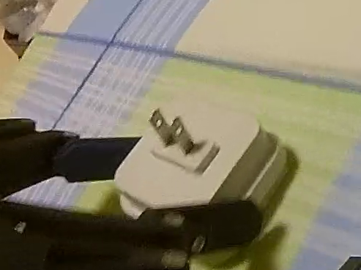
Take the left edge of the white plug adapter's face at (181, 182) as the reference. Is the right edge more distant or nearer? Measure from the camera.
nearer
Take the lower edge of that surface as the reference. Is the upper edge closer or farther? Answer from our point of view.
farther
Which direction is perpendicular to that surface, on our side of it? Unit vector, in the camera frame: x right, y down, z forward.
x=-0.38, y=-0.68, z=-0.63
